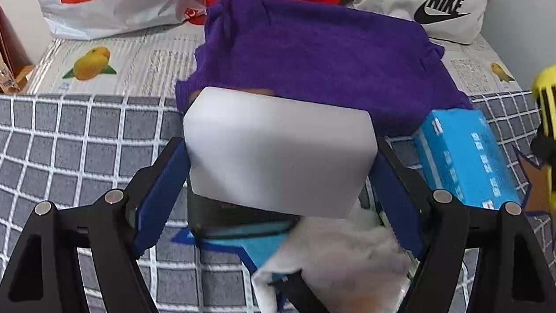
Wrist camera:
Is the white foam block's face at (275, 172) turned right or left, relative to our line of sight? left
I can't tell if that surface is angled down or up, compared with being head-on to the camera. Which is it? down
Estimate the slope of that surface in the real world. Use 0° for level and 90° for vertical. 59 deg
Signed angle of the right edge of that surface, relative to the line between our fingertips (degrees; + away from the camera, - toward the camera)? -8
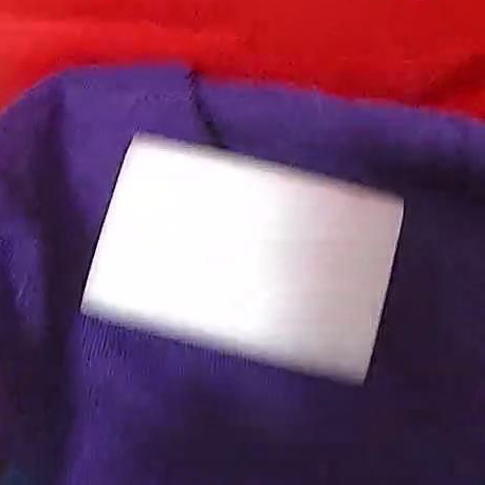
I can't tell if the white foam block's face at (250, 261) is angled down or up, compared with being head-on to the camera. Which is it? up
